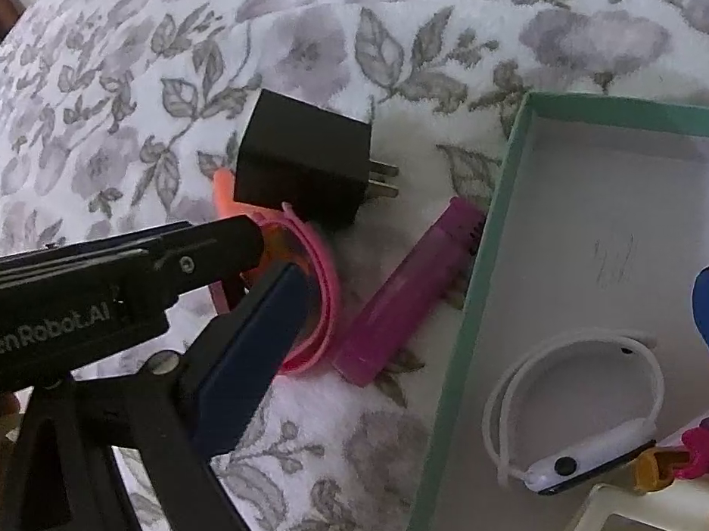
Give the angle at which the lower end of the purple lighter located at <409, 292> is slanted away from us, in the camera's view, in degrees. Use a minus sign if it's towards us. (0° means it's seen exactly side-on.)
3

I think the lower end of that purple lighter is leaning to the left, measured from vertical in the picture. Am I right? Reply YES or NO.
YES

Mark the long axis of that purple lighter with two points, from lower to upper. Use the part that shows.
<342, 376> and <476, 207>

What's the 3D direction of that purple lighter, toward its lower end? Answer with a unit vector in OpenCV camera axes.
(-0.63, 0.77, 0.08)

